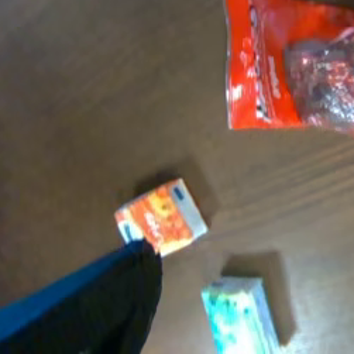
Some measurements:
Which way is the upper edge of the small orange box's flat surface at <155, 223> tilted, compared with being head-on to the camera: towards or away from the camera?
Towards

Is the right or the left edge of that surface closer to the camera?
Right

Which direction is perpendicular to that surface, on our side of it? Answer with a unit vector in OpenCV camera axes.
[-0.68, 0.30, -0.67]

